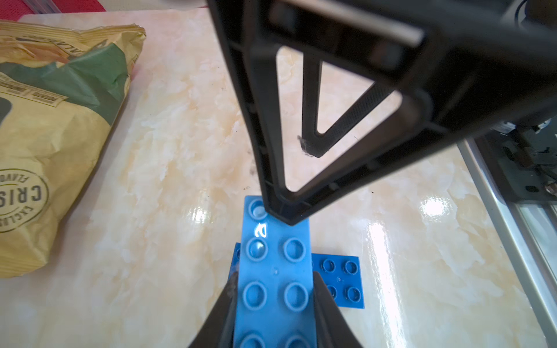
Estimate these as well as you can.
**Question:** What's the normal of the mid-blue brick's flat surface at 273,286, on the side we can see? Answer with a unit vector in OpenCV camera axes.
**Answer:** [0.09, -0.42, -0.90]

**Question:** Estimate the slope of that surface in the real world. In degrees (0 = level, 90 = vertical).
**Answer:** 8°.

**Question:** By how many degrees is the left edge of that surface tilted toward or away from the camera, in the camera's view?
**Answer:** Toward the camera by 4°.

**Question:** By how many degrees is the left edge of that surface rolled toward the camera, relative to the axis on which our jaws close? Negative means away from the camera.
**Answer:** 5

